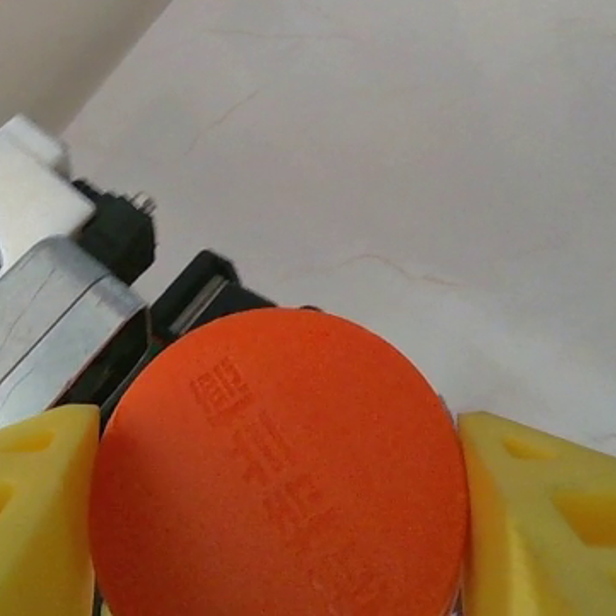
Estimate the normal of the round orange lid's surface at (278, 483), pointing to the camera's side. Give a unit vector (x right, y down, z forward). (0.01, -0.33, -0.95)
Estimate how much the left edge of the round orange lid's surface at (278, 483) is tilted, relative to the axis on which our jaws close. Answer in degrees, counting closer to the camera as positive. -2
